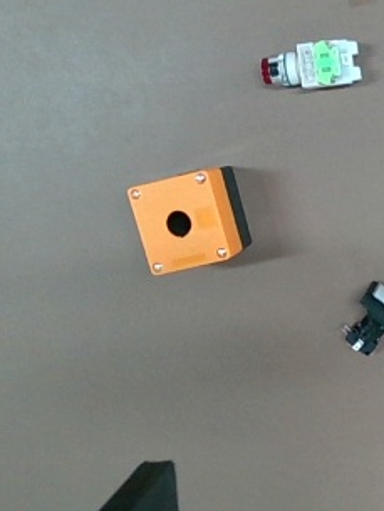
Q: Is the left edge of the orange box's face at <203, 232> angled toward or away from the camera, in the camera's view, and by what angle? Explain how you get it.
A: Normal (right, down, forward): [-0.40, 0.17, -0.90]
Result: 23 degrees away
